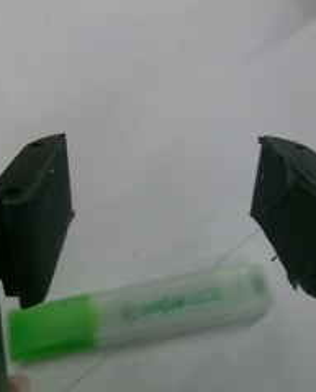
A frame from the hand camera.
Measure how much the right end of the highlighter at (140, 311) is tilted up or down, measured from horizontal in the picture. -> 12° up
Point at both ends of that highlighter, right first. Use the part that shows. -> (267, 284) and (9, 338)
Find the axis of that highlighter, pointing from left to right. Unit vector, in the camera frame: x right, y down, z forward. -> x=0.96, y=-0.15, z=0.21
